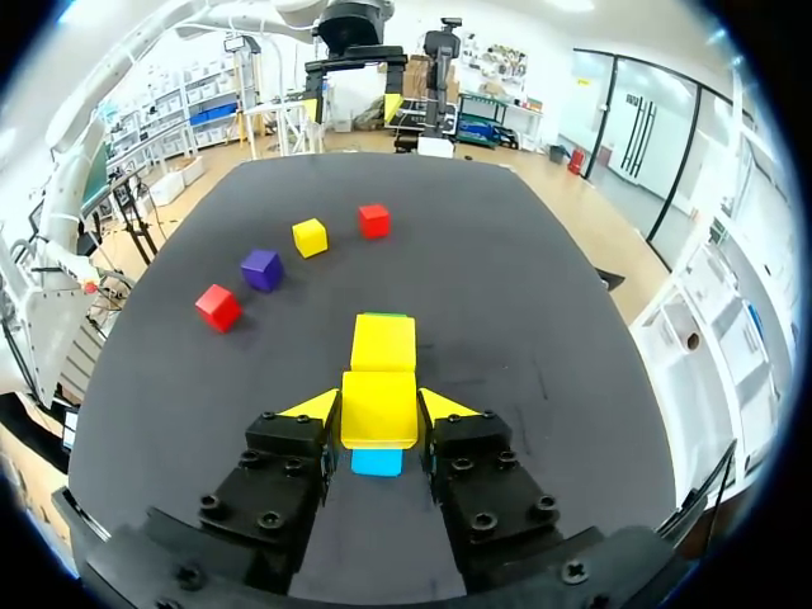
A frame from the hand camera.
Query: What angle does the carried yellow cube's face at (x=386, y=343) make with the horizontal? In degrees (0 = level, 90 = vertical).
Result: 1°
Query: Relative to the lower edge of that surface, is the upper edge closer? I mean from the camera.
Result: nope
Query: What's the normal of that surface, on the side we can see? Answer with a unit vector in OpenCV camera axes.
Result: [0.09, -0.63, -0.77]
